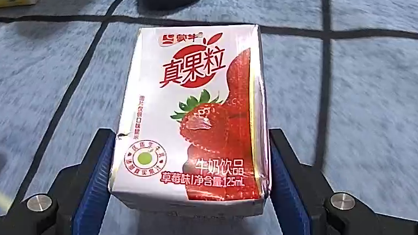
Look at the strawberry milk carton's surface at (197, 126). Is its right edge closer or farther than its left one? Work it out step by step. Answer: Normal (right, down, forward): (-0.12, -0.49, -0.86)
Result: Closer.
